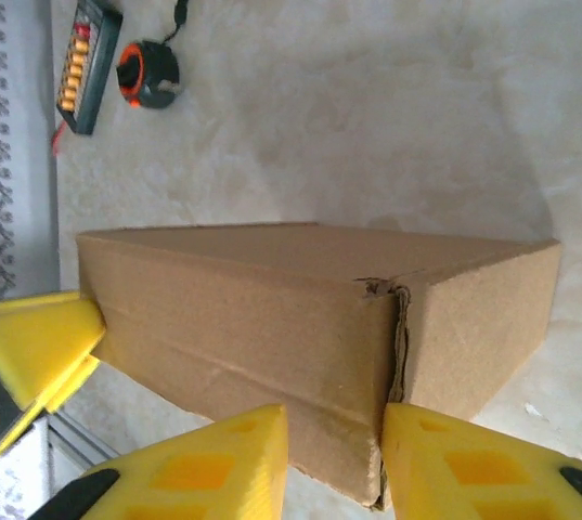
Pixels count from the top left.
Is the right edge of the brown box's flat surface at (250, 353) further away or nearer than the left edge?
nearer
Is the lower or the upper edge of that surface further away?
lower
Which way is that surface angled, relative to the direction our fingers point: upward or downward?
up
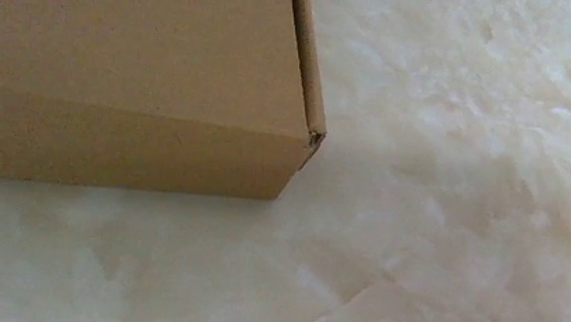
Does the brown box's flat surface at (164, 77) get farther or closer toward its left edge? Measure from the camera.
closer
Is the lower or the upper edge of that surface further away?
upper
